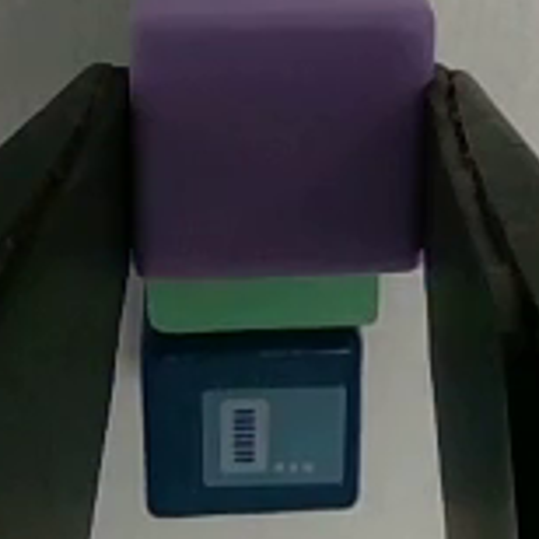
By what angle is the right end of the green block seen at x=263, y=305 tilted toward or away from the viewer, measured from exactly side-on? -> away by 1 deg
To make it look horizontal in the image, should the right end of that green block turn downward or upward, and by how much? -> turn it down by 3 deg
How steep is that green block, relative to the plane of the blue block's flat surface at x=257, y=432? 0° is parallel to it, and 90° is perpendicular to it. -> 0 deg
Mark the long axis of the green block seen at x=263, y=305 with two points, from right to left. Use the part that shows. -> x=377, y=299 and x=148, y=311
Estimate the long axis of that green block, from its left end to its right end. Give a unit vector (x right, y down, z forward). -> [1.00, -0.05, 0.02]
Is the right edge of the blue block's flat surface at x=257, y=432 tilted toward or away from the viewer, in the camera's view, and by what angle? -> away by 2 deg
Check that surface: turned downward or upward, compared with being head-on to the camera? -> down
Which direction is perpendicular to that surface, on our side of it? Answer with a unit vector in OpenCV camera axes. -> [0.03, 0.52, -0.85]
